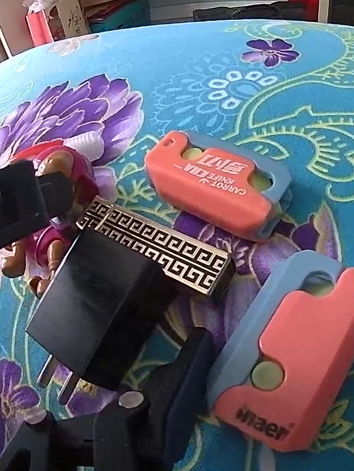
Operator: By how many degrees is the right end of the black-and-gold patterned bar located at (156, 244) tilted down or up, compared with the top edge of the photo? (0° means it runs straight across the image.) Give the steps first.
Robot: Ends: right (228, 281); left (86, 206)
Result: 28 deg down.
